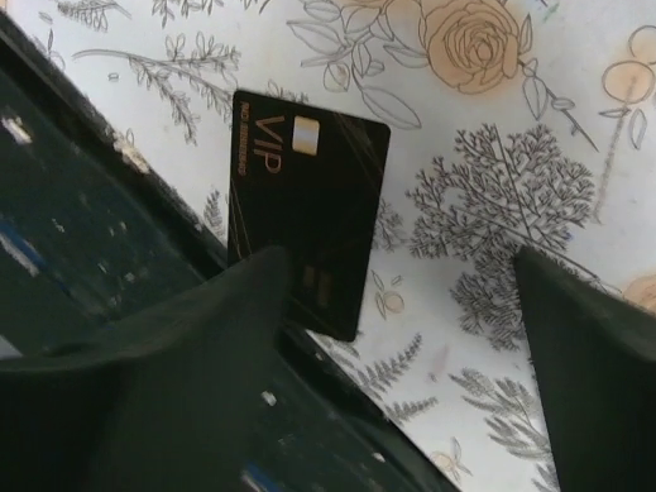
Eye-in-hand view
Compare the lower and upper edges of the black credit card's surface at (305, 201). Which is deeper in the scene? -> Lower
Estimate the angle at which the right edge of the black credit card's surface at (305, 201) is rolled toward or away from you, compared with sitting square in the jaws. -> Toward by 14°
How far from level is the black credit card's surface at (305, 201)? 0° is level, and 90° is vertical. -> 1°
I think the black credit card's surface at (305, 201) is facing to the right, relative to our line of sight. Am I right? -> No
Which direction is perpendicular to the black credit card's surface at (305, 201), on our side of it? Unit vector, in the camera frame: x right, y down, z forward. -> (-0.38, 0.43, -0.82)
